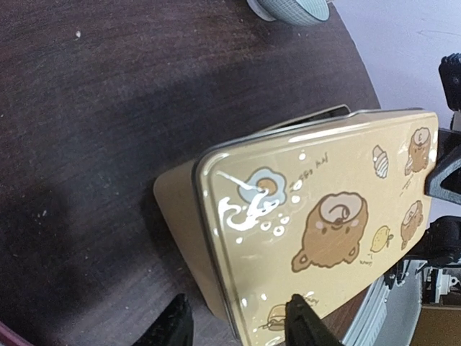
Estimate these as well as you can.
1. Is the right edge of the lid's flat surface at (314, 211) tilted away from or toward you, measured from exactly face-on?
Away from me
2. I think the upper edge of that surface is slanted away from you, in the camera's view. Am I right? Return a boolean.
False
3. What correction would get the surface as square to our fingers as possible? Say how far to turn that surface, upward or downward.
Turn it 12 deg downward
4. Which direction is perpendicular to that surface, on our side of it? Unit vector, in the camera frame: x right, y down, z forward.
[0.35, 0.17, -0.92]
